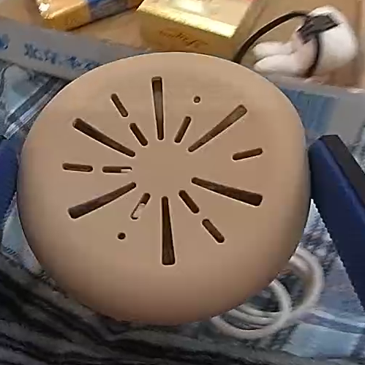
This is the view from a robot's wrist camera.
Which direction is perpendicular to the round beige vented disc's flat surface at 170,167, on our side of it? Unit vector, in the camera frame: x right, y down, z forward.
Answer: (-0.08, -0.37, -0.93)
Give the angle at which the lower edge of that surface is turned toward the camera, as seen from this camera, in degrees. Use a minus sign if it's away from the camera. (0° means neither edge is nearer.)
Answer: 24
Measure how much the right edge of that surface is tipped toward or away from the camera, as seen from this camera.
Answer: Toward by 7 degrees.
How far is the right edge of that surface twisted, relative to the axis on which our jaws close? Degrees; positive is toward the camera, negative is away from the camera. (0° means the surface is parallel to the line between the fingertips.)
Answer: 7
